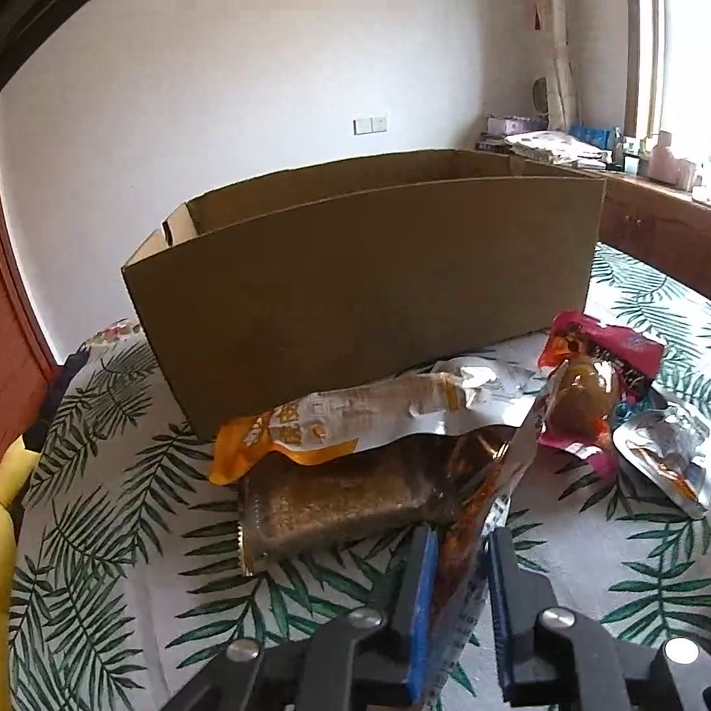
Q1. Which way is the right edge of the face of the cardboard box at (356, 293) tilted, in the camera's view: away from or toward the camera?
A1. away from the camera

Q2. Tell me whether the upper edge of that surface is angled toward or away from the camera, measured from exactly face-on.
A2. toward the camera

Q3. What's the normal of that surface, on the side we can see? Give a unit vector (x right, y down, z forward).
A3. x=0.29, y=0.52, z=-0.80

